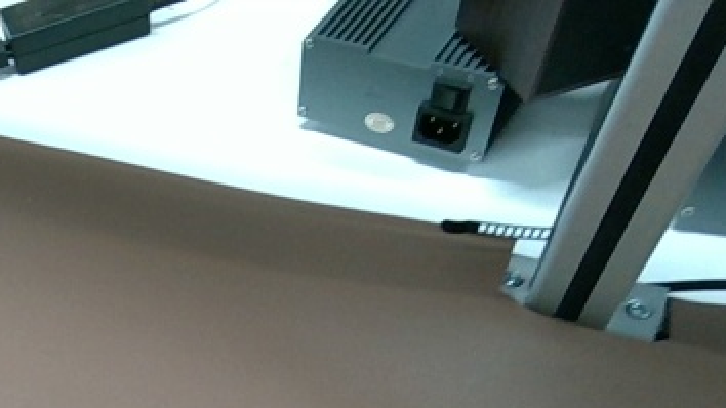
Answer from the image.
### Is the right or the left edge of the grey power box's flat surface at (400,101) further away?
Left

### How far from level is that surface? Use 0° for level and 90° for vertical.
87 degrees

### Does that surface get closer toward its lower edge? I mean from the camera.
No

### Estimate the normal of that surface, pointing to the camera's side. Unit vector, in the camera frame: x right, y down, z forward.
[-0.42, 0.50, -0.76]

